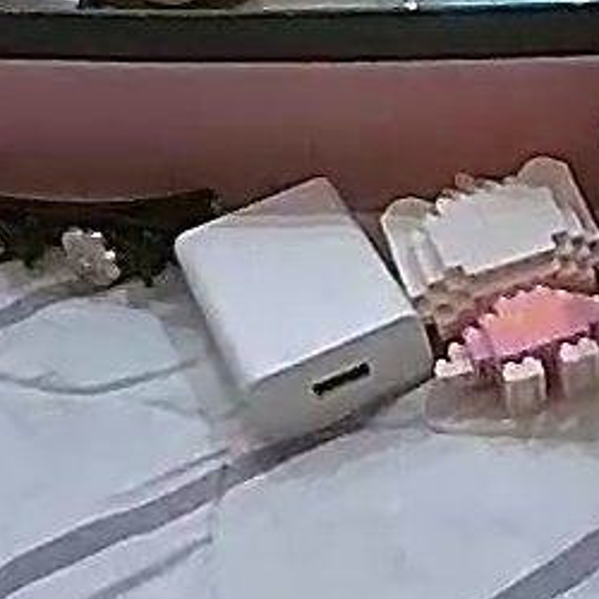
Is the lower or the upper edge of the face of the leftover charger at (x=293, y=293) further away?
the upper edge
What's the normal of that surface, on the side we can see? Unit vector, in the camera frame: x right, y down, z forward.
(-0.21, -0.65, -0.73)
